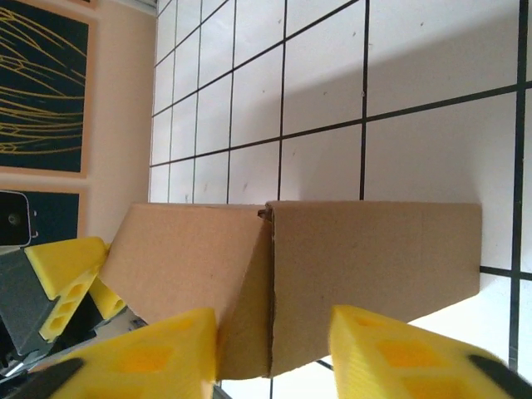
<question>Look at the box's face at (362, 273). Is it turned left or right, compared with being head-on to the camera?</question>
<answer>Right.</answer>
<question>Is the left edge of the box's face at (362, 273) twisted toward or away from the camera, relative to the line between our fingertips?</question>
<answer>Toward.</answer>
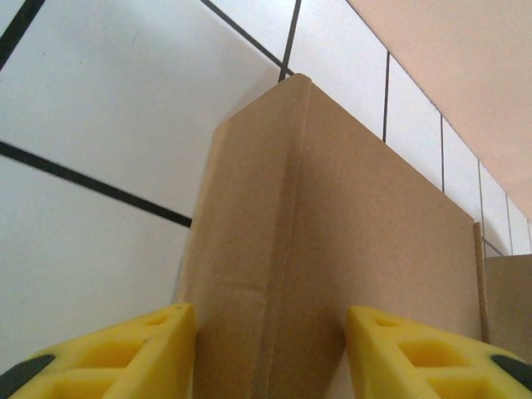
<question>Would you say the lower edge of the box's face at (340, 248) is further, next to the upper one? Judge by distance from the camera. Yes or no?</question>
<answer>No.</answer>
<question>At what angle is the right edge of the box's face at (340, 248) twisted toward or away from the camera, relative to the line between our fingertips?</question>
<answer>41° away.</answer>
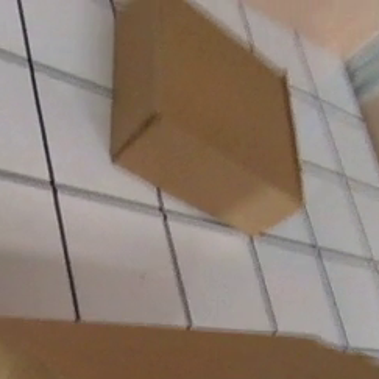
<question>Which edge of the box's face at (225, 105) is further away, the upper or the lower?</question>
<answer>Upper.</answer>
